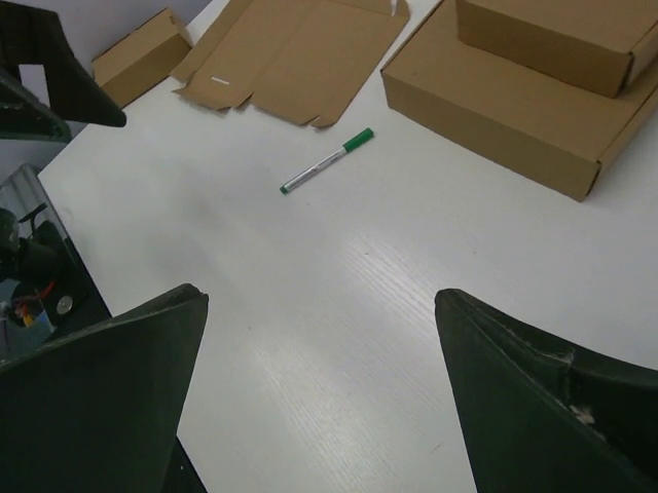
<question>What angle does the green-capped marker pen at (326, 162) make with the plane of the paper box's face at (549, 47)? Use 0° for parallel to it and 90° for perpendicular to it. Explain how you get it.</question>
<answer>Ends: right (372, 131); left (281, 191)
Axis, left to right (right, down, forward): [0.84, -0.53, -0.13]
Other normal: [-0.72, 0.68, -0.17]
Result: 70°</answer>
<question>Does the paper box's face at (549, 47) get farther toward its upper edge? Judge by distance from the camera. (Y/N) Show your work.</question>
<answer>Normal (right, down, forward): [-0.72, 0.68, -0.17]
Result: N</answer>
